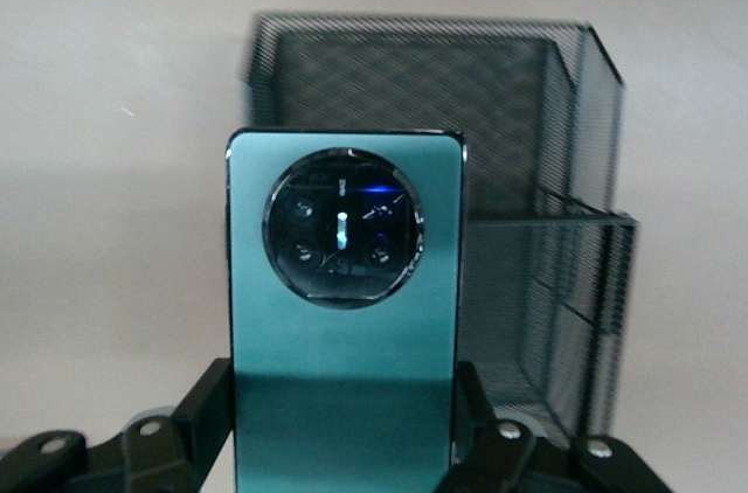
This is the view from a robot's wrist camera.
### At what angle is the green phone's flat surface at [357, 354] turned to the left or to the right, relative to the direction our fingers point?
3 deg to the left

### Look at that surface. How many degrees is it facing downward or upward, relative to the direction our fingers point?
2 deg downward

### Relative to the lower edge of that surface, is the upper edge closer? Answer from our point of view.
Yes

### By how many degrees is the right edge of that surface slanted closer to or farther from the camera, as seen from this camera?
5 deg closer to the camera

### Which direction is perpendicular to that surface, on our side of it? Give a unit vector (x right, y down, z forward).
(-0.04, 0.22, -0.97)

